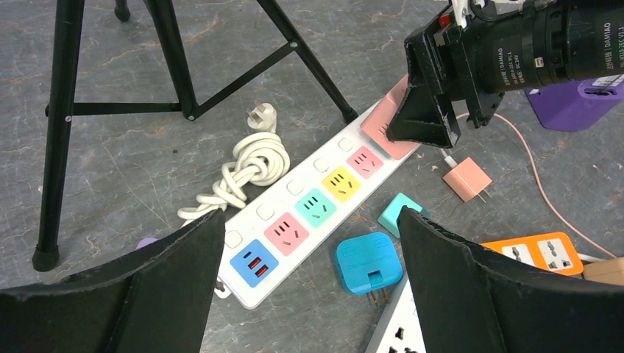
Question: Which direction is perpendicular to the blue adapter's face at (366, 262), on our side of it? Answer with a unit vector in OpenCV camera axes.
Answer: x=0.15, y=-0.44, z=-0.88

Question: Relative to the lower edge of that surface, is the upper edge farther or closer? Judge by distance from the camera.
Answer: farther

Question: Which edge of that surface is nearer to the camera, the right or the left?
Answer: left

